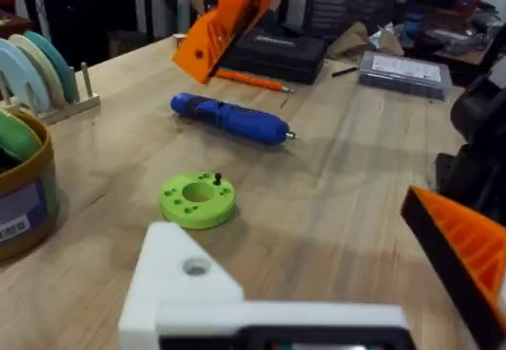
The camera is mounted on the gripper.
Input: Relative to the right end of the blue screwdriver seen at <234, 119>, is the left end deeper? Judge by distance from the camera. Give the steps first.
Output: Ends: left <171, 98>; right <295, 138>
Axis, right to left (right, down, forward): x=-0.87, y=-0.34, z=0.35
Result: Yes
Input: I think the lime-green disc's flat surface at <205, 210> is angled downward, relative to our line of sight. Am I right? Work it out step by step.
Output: Normal (right, down, forward): x=0.10, y=-0.80, z=-0.59
Result: No
